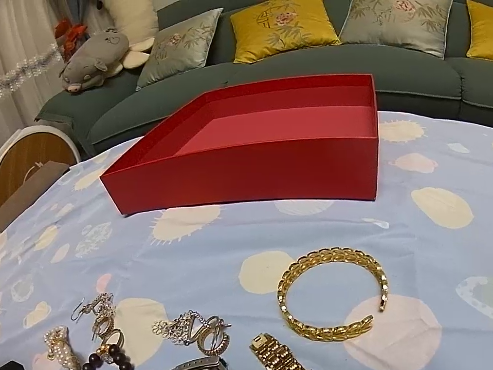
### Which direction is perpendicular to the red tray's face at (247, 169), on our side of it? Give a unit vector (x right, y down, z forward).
x=-0.30, y=0.55, z=-0.78

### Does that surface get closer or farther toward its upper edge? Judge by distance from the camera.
Closer.

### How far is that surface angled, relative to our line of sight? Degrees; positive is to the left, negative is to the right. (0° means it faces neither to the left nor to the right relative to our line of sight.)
20

